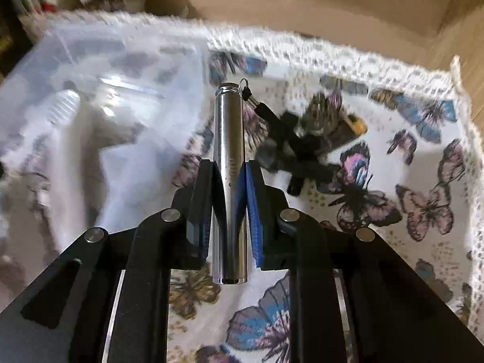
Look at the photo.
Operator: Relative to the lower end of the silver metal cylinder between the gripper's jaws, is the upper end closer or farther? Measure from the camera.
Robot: Farther.
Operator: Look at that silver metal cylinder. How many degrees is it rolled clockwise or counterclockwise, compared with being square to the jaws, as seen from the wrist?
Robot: 0 deg.
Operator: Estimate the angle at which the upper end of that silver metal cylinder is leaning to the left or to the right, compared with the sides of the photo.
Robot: 0 deg.
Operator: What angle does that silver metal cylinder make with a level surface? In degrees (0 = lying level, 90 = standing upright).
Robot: 9 deg.
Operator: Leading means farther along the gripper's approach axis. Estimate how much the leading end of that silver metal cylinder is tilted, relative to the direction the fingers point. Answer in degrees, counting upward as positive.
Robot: 46
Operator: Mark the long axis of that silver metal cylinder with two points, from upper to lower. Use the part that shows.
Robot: 230,83 and 231,283
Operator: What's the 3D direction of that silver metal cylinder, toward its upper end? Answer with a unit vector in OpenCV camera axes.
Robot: (-0.02, -0.98, 0.21)
